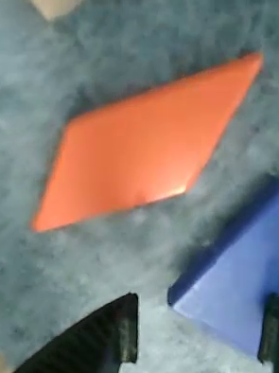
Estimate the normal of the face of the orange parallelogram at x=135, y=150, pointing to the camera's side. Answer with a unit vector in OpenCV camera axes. (-0.19, 0.43, -0.88)
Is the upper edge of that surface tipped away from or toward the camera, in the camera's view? Toward the camera
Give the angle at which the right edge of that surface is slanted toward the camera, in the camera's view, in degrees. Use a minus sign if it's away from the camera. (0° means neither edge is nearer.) 13
